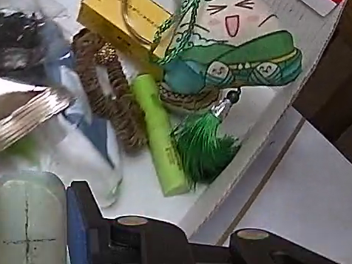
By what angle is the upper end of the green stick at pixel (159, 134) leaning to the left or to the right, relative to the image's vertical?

to the left by 16 degrees

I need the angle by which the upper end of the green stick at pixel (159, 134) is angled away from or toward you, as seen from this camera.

away from me by 20 degrees

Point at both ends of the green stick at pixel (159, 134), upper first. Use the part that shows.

(141, 74) and (176, 195)

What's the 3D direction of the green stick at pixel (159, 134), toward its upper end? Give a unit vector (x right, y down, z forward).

[-0.28, -0.90, 0.34]

